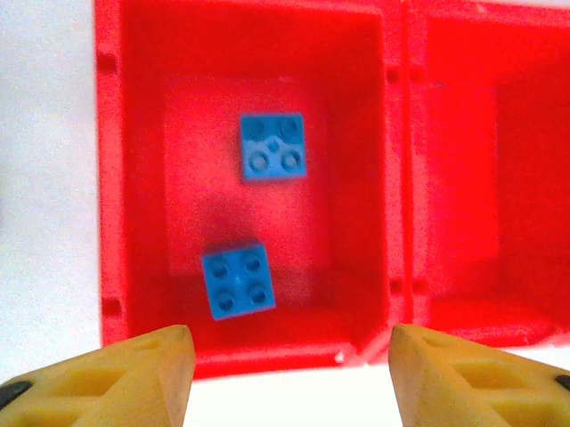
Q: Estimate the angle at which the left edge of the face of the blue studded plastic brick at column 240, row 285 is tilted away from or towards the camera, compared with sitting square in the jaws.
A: Towards by 9 deg.
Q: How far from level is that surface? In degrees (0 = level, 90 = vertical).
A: 7 deg.
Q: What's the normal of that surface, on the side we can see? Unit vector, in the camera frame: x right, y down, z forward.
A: (0.15, -0.08, -0.99)
